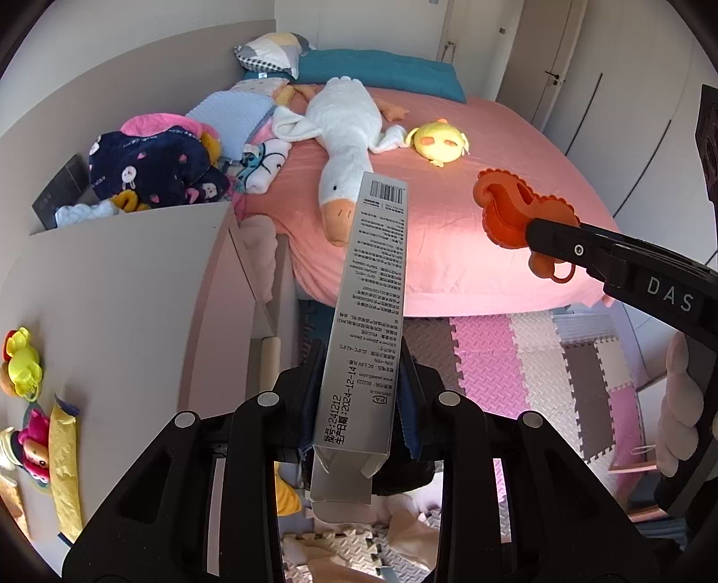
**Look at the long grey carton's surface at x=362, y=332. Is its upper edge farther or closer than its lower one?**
farther

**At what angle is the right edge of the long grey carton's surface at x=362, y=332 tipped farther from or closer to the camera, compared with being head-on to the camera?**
14° farther from the camera

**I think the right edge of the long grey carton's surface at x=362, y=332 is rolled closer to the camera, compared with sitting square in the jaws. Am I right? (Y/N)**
N

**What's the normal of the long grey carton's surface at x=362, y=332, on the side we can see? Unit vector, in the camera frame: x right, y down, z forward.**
x=0.23, y=-0.45, z=-0.87

